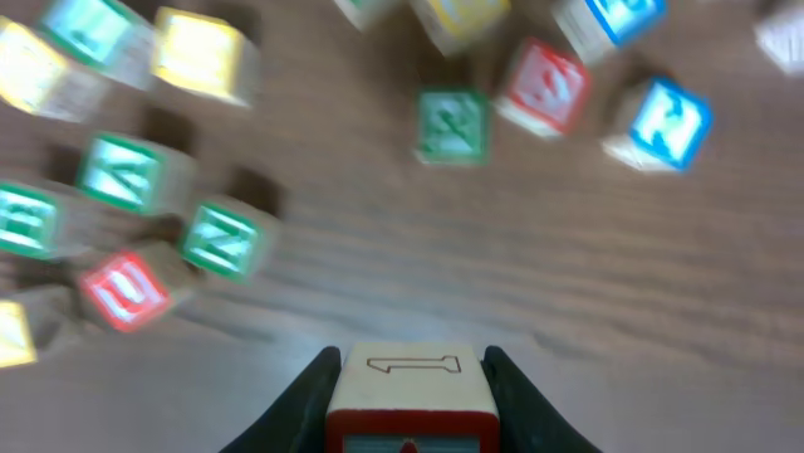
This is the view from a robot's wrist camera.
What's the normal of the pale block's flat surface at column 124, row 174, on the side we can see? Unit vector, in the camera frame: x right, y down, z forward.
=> [0.02, 0.11, -0.99]
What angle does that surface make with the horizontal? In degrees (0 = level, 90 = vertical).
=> 1 degree
